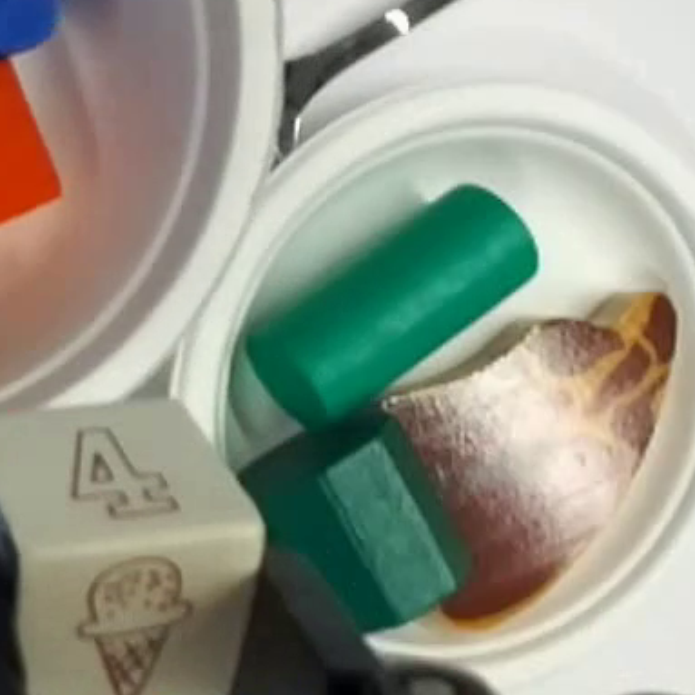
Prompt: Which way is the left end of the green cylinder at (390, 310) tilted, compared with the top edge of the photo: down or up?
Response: down

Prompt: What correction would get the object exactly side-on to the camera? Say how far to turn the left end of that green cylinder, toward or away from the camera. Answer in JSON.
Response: {"turn": "away", "degrees": 25}

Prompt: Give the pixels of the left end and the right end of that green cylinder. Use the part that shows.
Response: (272, 397) and (517, 216)

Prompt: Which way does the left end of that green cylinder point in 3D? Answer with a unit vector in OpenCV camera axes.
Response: x=-0.73, y=0.57, z=-0.38

